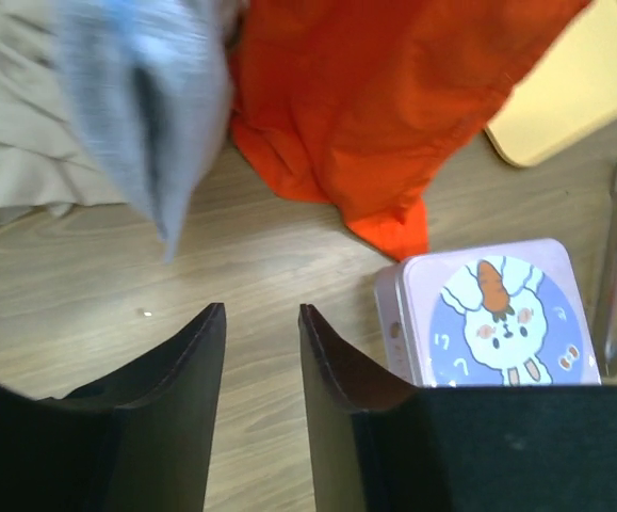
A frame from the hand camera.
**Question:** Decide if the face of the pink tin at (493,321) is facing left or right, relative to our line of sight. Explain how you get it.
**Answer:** Normal (right, down, forward): [0.30, -0.18, -0.94]
Result: right

